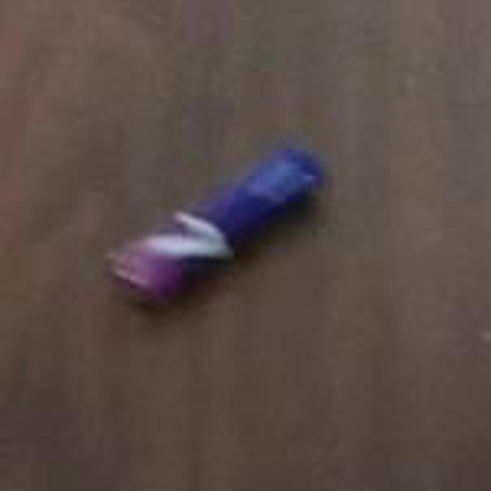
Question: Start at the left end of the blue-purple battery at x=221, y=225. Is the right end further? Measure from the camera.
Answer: yes

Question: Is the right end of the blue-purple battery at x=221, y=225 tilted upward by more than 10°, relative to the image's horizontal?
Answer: yes

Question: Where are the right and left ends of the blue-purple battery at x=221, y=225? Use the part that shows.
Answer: x=317, y=162 and x=127, y=290

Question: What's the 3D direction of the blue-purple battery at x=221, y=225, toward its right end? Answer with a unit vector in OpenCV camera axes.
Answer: [0.74, -0.52, 0.44]

